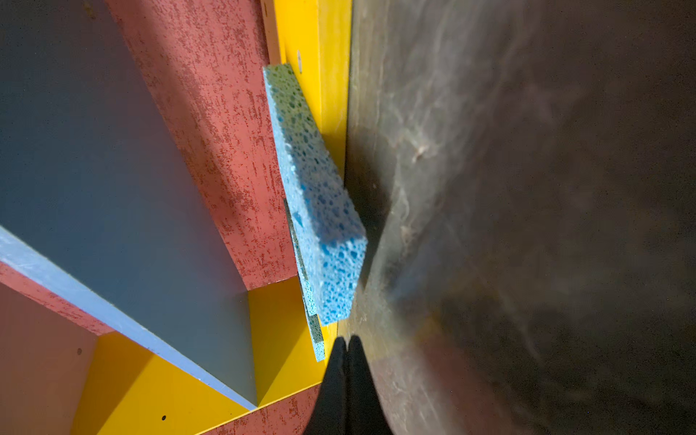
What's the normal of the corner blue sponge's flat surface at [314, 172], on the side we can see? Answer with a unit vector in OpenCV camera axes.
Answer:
[0.03, -0.58, -0.82]
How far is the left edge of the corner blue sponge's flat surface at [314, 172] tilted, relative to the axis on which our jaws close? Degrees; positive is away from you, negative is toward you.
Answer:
-1
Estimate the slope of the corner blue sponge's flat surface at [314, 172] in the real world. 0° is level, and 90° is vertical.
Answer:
87 degrees
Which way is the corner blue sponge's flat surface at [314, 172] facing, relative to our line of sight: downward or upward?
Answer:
upward
